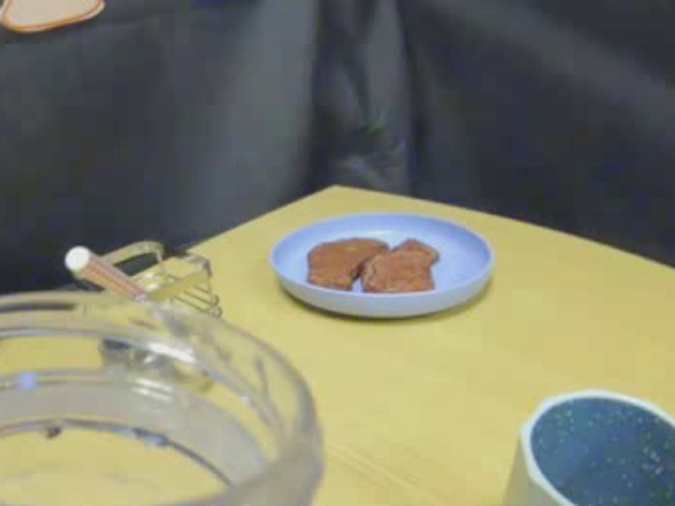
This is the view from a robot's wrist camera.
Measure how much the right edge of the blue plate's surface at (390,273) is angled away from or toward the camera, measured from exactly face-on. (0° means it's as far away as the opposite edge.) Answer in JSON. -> {"direction": "toward", "degrees": 5}
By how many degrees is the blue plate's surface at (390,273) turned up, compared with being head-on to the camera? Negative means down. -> 63
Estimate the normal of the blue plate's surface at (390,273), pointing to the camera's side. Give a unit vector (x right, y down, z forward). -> (-0.09, -0.90, -0.42)
